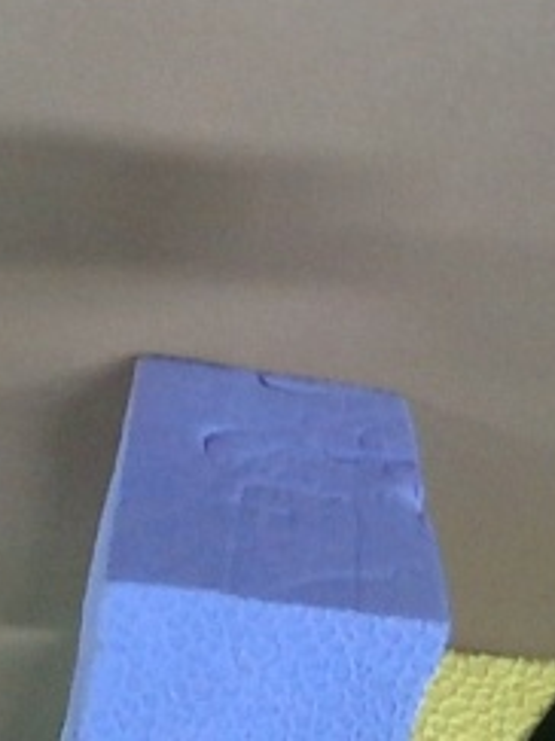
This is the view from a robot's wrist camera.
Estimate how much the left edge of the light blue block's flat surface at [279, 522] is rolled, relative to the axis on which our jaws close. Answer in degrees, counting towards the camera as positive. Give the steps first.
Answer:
Normal (right, down, forward): x=0.19, y=-0.84, z=-0.51
Line between the fingertips: x=1.00, y=-0.01, z=-0.07
Result: 13
